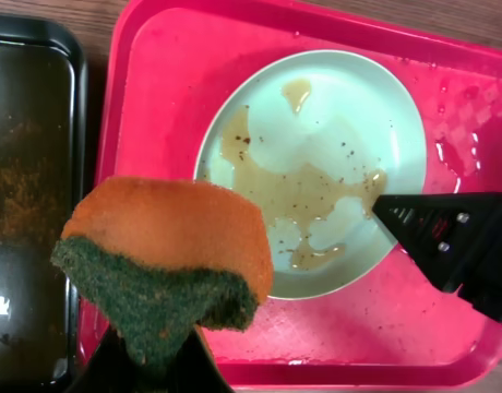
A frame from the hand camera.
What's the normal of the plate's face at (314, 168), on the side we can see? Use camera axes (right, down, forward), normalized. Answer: [0.40, 0.23, -0.89]
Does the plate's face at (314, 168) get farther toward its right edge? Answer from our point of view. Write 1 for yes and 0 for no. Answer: 1
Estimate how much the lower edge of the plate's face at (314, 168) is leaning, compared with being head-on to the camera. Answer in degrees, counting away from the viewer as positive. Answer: 11
